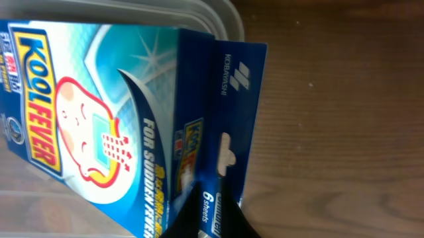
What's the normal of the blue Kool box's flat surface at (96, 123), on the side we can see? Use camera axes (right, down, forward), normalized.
[-0.47, 0.24, -0.85]
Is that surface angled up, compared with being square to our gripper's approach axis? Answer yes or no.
yes
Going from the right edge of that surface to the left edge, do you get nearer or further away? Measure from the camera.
further away
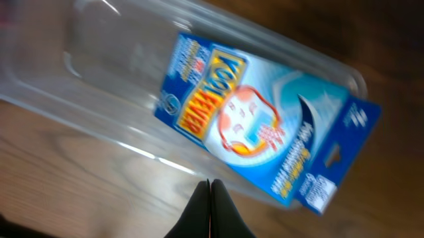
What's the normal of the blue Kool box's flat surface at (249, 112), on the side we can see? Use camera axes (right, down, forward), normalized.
[-0.53, 0.01, -0.85]
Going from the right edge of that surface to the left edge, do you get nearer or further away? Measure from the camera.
further away
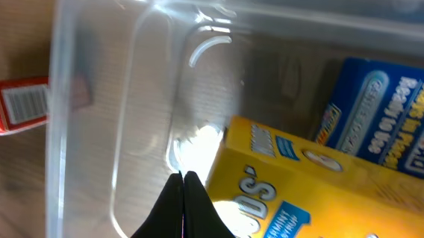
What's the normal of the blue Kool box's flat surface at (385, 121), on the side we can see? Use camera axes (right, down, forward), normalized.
[-0.16, 0.34, -0.93]
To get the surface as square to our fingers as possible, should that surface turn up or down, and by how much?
turn it 8 degrees down
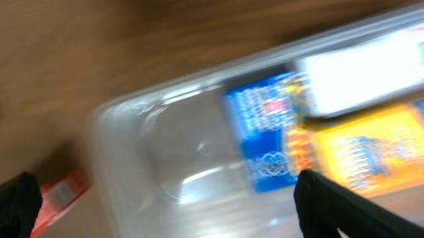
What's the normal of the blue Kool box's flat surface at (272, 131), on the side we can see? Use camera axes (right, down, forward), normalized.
[0.11, 0.11, -0.99]
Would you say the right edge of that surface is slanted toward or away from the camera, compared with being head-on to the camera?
away
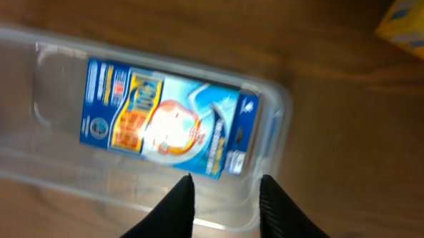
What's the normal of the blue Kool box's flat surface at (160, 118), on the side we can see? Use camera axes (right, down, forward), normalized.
[-0.12, 0.23, -0.97]
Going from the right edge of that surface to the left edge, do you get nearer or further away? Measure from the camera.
further away
